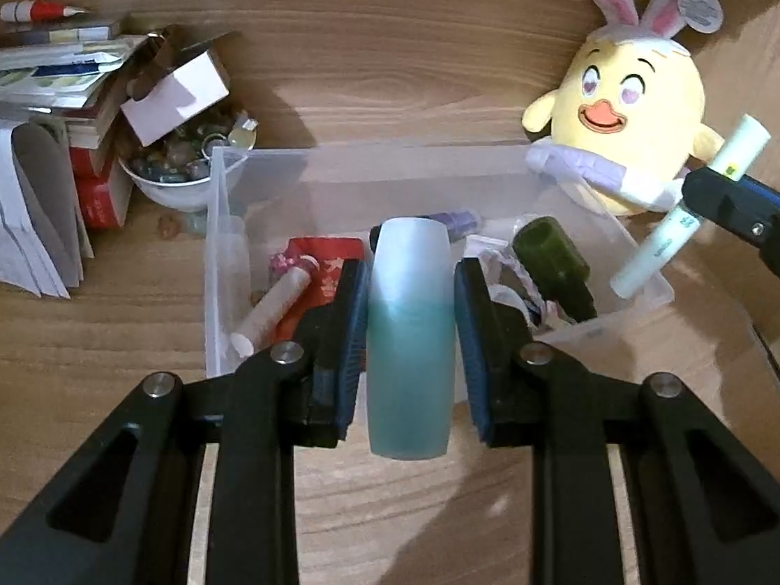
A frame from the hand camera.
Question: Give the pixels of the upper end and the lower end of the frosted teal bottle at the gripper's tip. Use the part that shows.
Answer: [412, 217] and [412, 459]

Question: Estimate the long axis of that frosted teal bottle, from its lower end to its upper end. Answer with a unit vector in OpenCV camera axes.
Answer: (0.02, -0.97, 0.25)

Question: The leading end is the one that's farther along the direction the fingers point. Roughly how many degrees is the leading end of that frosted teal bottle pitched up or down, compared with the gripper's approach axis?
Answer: Up by 43 degrees.

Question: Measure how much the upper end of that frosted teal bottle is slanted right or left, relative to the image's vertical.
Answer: 0 degrees.

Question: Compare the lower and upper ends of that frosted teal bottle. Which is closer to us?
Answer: Lower.

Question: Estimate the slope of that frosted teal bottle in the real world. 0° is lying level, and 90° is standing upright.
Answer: 22 degrees.

